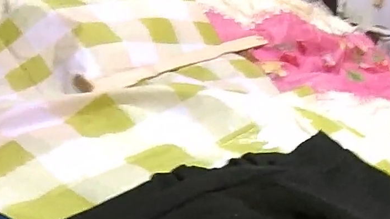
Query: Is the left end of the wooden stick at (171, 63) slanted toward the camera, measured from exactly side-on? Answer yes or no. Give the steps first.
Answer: Ends: left (78, 97); right (266, 39)
Axis, right to left (right, down, forward): [-0.58, 0.29, -0.76]
Result: Yes.
